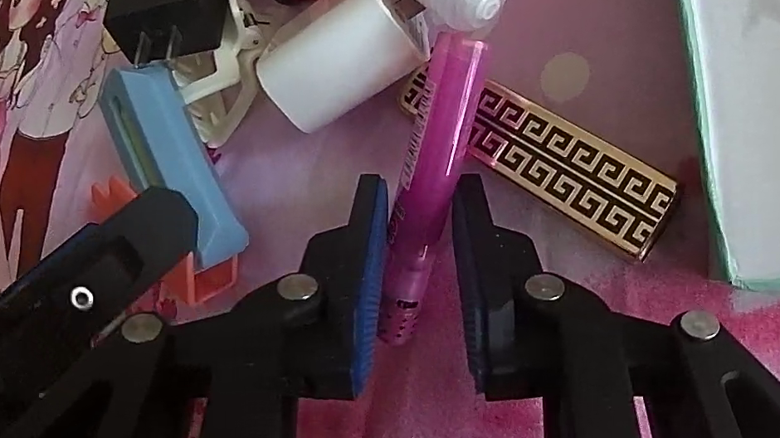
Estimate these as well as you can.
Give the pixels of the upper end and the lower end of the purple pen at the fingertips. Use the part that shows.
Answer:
466,34 and 387,342
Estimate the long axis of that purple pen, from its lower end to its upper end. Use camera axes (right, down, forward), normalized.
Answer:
x=0.22, y=-0.92, z=-0.32
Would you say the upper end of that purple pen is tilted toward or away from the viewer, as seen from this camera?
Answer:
Toward
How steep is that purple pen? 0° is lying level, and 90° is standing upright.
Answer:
18 deg
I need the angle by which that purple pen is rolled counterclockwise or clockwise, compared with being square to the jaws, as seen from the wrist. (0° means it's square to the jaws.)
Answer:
CW by 13 deg
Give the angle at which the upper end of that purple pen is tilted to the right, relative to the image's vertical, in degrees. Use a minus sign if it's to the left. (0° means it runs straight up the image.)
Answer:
14
